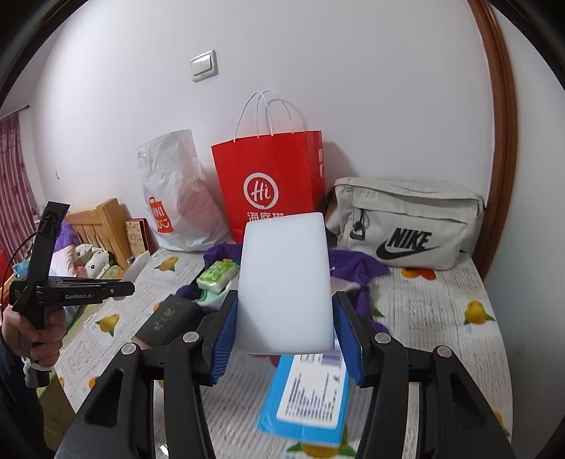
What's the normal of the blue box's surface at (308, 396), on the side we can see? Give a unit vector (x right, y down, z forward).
[-0.13, -0.86, -0.50]
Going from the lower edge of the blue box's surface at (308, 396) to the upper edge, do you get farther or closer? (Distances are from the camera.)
farther
